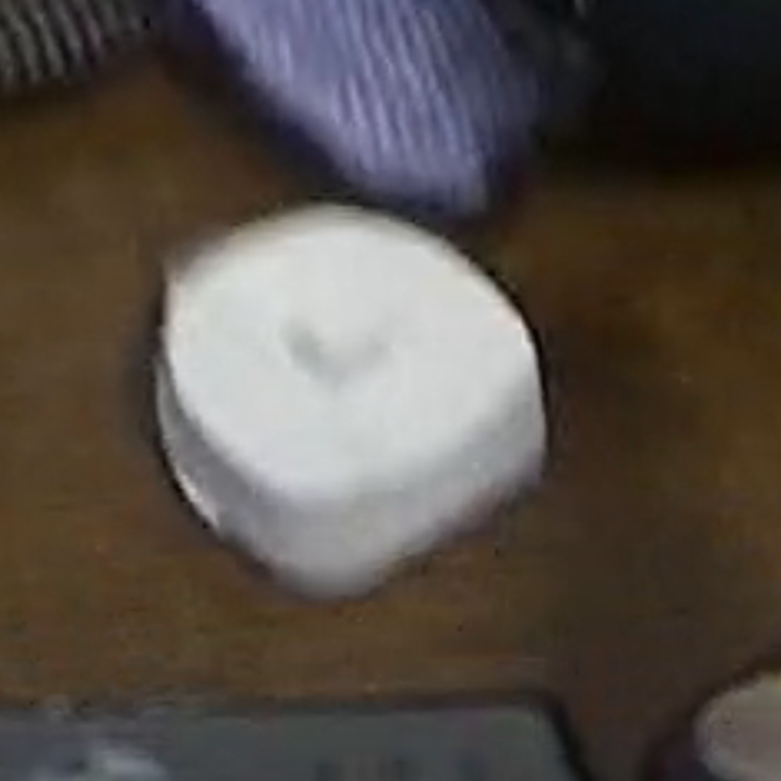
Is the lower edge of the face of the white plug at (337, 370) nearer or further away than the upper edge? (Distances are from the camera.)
nearer

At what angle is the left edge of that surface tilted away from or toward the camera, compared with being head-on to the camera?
10° toward

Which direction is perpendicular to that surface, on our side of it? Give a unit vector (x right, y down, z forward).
(0.15, -0.55, -0.82)

